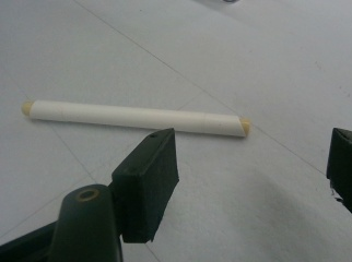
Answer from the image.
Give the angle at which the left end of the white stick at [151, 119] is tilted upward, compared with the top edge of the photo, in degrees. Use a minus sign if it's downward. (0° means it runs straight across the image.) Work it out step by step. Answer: Ends: left [22, 108]; right [249, 127]
Result: 5
